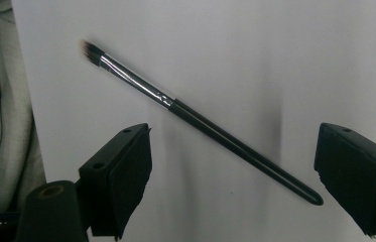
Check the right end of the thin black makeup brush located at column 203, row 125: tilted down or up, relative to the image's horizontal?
Down.
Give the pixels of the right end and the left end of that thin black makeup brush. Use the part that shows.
column 322, row 203 and column 80, row 44
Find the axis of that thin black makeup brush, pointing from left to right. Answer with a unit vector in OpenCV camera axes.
[0.84, 0.55, 0.02]
